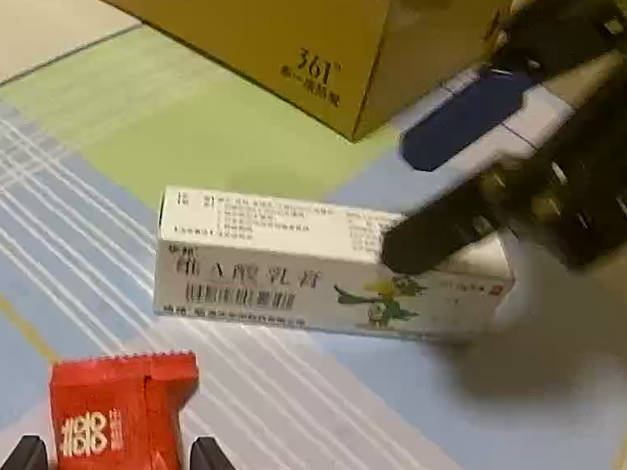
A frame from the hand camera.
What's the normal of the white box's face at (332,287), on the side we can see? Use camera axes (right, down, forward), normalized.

[0.08, 0.70, -0.71]

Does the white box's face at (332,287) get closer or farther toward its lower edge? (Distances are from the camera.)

Farther.

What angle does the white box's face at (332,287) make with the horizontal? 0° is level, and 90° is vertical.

89 degrees.

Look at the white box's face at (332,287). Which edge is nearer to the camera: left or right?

Left.

